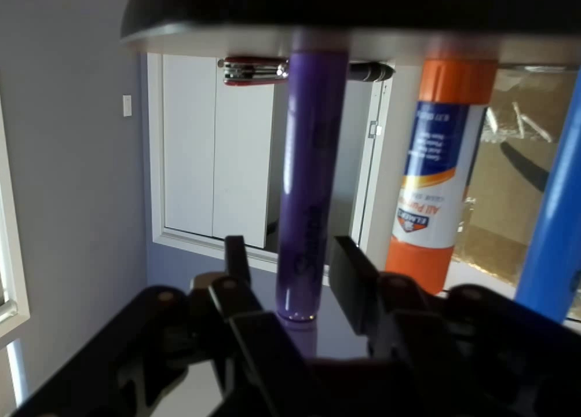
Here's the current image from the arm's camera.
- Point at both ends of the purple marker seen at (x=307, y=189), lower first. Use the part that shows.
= (x=296, y=320) and (x=318, y=51)
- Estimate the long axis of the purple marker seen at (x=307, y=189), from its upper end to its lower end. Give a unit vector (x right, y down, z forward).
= x=-0.06, y=0.91, z=0.40
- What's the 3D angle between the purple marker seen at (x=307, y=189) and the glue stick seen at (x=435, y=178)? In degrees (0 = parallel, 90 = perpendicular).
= 5°
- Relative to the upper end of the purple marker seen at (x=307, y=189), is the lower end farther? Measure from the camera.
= yes
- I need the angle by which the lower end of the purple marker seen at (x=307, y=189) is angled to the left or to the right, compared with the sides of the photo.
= left by 5°
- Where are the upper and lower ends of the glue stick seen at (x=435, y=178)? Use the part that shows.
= (x=461, y=60) and (x=411, y=288)
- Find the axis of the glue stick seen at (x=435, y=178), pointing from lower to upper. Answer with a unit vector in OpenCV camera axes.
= x=0.09, y=-0.94, z=-0.32
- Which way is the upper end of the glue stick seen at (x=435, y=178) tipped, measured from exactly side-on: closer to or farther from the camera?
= closer
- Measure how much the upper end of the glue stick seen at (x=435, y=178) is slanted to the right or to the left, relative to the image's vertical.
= right by 12°
